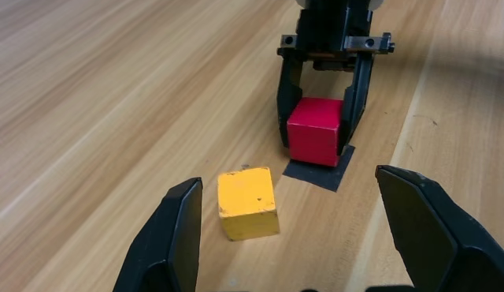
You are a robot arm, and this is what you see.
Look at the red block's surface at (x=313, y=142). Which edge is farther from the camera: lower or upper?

The lower edge

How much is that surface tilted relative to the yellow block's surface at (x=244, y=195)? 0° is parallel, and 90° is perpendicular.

82°

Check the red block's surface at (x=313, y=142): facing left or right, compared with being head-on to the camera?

Left

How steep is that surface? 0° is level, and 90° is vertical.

82°

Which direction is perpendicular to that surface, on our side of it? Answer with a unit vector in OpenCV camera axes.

x=-0.40, y=0.63, z=-0.66

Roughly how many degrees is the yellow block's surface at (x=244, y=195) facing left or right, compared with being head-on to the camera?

Left by 9°

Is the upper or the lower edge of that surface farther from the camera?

The upper edge

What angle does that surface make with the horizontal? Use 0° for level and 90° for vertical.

0°

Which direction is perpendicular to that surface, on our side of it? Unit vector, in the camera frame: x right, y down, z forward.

x=-0.11, y=-0.65, z=-0.75

